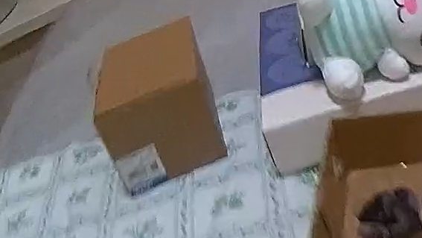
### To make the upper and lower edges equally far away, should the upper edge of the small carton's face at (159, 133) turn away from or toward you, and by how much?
turn it away from me by 29°

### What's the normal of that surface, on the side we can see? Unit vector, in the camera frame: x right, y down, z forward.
[0.11, 0.46, -0.88]

